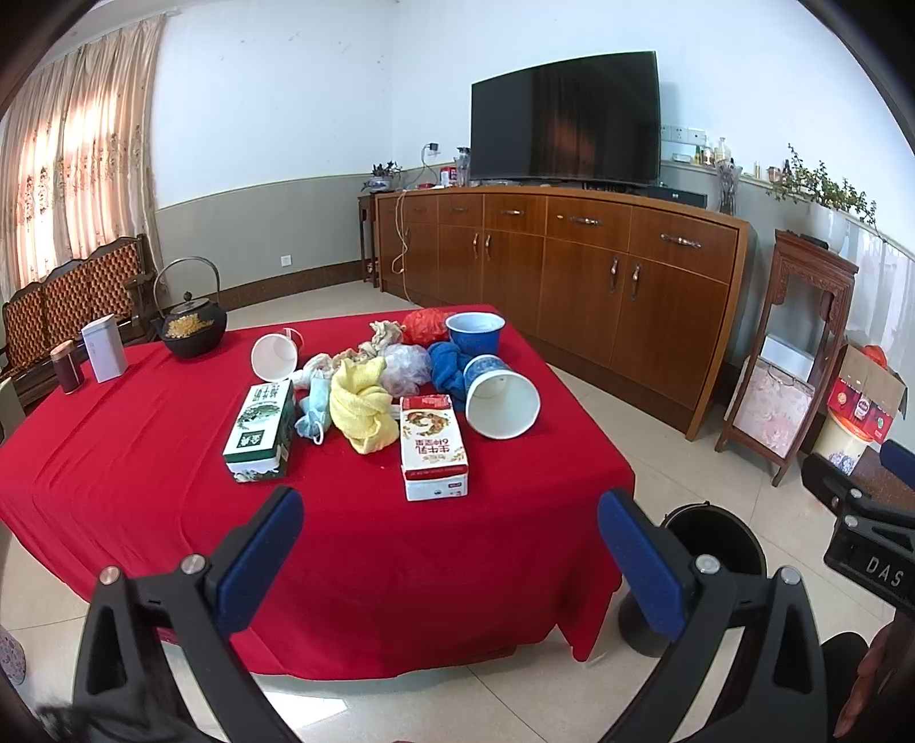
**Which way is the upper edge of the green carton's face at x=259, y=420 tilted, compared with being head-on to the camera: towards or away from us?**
away

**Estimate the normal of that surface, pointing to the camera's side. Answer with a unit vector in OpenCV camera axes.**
(-0.02, -0.88, -0.48)

